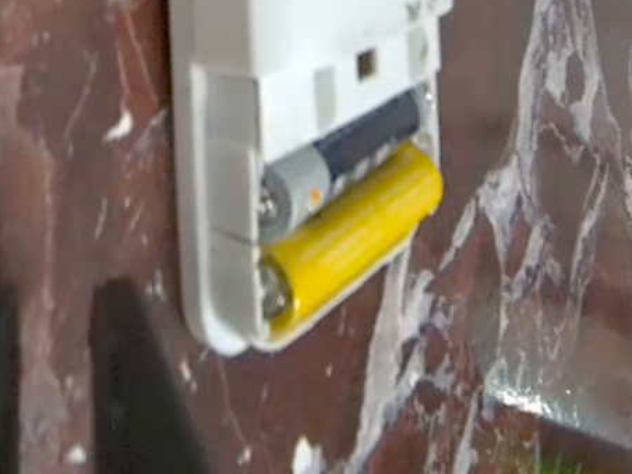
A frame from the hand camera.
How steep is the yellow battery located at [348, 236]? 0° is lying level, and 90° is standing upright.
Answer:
4 degrees
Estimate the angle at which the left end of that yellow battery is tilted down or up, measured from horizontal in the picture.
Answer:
down by 38 degrees
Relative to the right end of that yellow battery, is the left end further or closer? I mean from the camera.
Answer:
closer
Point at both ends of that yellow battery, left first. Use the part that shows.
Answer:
[258, 306] and [438, 167]
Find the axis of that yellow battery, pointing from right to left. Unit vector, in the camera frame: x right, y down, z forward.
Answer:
[-0.58, 0.40, -0.71]
